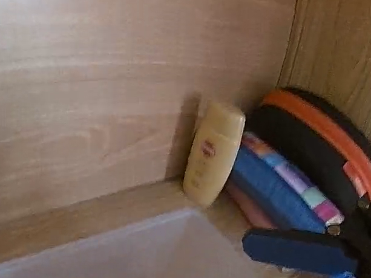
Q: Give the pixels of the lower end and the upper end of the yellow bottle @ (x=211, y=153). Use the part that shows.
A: (x=195, y=204) and (x=225, y=102)
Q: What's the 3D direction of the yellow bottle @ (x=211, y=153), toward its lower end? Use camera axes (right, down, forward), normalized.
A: (-0.26, 0.89, 0.38)
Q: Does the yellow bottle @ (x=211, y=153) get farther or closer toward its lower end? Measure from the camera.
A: farther
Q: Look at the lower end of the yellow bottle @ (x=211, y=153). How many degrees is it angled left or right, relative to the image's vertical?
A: 16 degrees left
